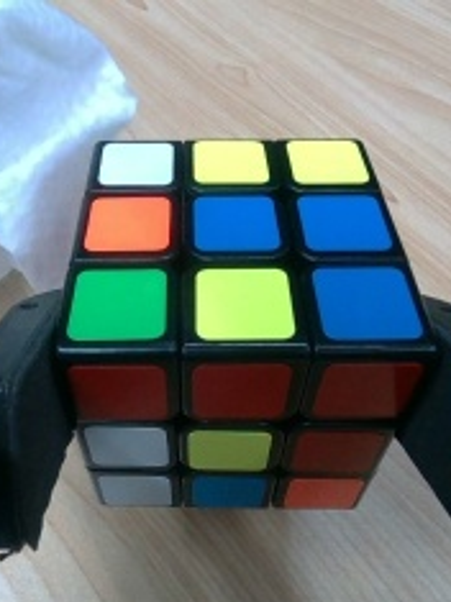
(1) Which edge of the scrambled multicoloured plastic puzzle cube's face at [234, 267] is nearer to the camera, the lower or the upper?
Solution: the lower edge
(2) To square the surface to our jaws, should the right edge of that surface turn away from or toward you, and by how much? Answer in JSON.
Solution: {"turn": "away", "degrees": 2}
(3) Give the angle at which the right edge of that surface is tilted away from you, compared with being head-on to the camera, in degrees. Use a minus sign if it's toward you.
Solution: 4
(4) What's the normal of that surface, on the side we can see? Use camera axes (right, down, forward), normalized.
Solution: x=0.04, y=-0.64, z=-0.76
